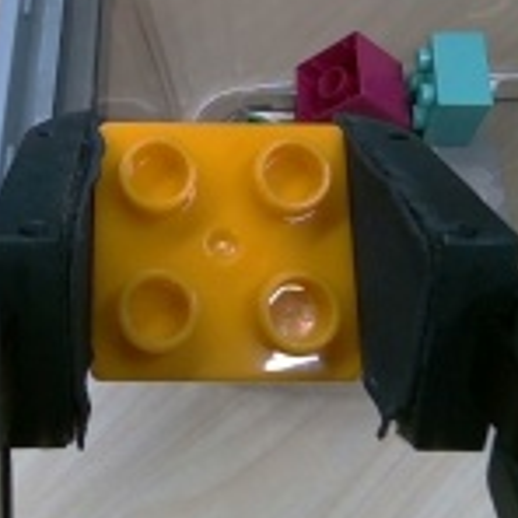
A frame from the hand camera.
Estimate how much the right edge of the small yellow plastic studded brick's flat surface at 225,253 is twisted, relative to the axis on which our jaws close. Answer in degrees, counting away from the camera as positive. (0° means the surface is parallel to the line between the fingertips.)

1

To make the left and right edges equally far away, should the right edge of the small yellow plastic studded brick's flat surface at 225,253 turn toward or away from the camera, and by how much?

turn it 7° toward the camera

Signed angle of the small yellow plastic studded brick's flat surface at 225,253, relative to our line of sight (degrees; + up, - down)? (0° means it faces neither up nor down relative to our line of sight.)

6

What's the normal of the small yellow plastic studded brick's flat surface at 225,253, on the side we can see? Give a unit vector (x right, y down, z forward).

(0.16, -0.09, -0.98)

